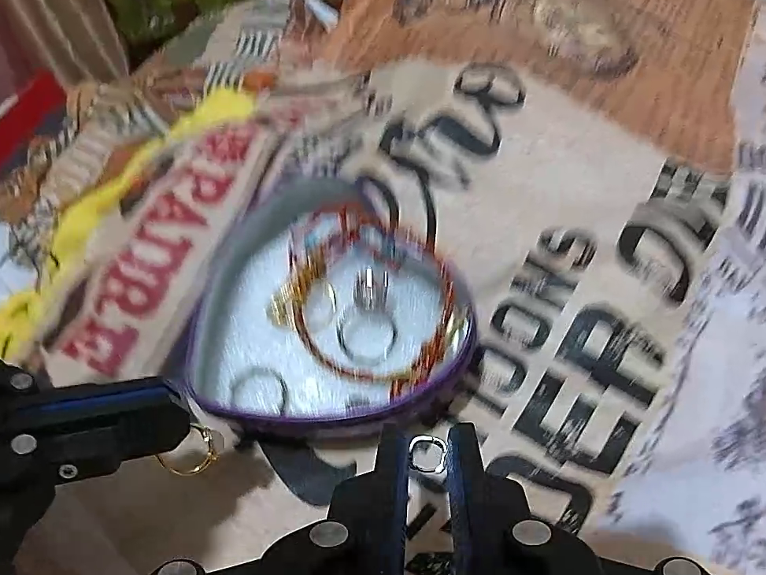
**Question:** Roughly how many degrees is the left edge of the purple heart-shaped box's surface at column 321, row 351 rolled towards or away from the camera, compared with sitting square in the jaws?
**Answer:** Away by 4 deg

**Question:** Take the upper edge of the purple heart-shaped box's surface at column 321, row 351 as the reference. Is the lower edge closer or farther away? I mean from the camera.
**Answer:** Closer

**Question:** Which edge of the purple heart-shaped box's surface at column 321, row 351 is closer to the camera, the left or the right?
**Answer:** Right

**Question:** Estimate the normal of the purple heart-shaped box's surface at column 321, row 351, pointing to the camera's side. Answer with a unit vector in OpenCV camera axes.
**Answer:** (-0.13, -0.44, -0.89)

